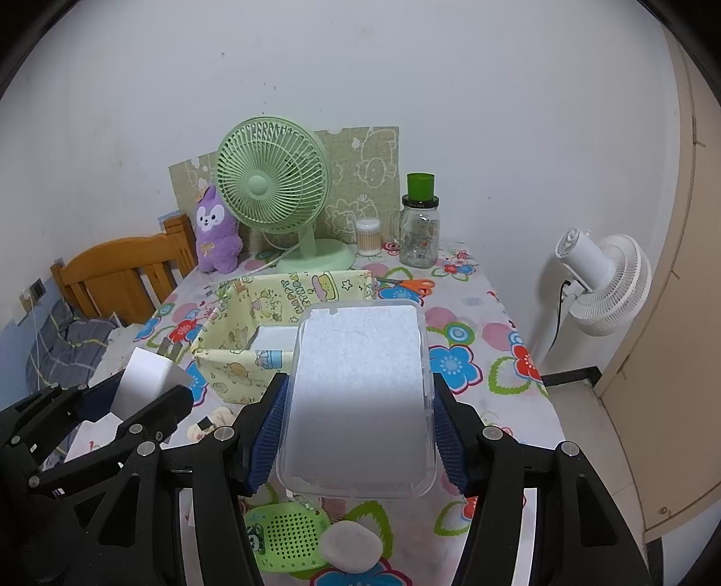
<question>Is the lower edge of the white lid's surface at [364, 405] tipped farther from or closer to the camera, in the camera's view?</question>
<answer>closer</answer>
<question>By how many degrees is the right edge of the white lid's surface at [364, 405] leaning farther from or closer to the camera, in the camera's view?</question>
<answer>closer by 6°</answer>
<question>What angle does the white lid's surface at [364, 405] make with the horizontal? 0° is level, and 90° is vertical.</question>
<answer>17°</answer>
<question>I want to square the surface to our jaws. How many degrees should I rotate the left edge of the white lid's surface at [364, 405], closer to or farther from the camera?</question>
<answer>turn it closer to the camera by 7°</answer>
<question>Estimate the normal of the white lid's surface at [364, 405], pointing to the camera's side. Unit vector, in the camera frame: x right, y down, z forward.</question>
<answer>x=-0.12, y=-0.62, z=-0.77</answer>
